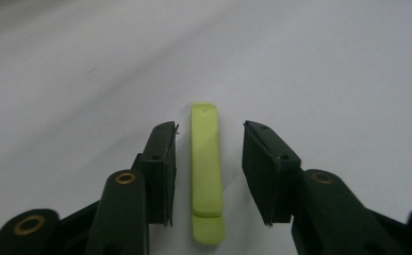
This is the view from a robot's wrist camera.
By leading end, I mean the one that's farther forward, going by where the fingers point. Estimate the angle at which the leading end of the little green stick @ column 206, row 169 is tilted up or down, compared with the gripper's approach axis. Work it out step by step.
Ends: upper column 203, row 102; lower column 209, row 244
Axis, lower to upper (right, down, forward): (-0.04, -0.89, 0.45)
Fingers: (-0.08, -0.30, 0.95)
Result: Up by 46°.
